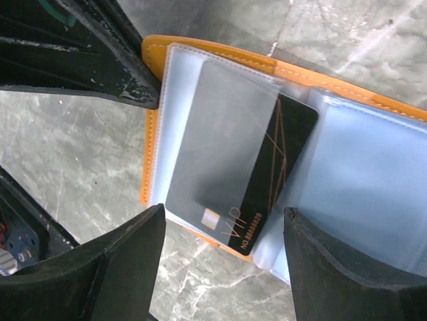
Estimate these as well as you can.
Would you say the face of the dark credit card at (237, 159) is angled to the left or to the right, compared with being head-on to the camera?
to the left
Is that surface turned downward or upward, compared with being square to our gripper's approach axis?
upward
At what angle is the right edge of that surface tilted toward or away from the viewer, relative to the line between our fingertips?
22° toward the viewer
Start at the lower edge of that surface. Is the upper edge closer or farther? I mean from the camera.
closer
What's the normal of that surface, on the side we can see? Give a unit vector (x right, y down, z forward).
(-0.44, 0.36, -0.82)
